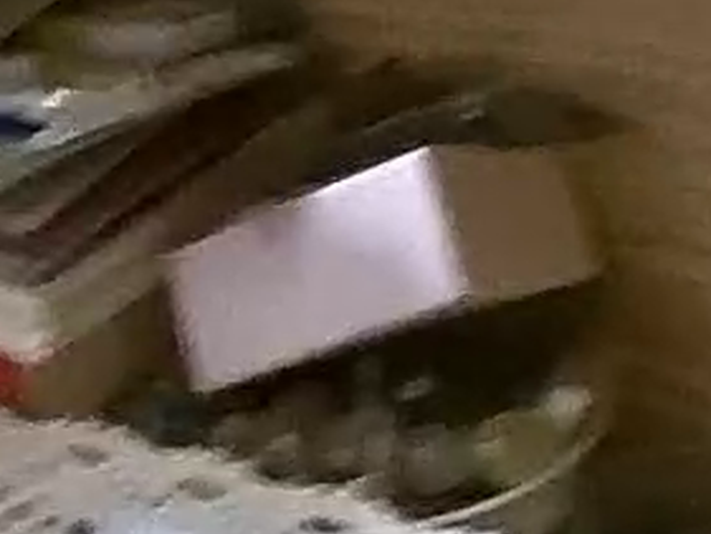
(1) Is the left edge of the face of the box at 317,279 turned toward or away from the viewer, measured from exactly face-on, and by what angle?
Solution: 33° away
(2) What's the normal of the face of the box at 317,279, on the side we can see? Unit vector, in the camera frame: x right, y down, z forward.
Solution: [-0.51, 0.14, -0.85]
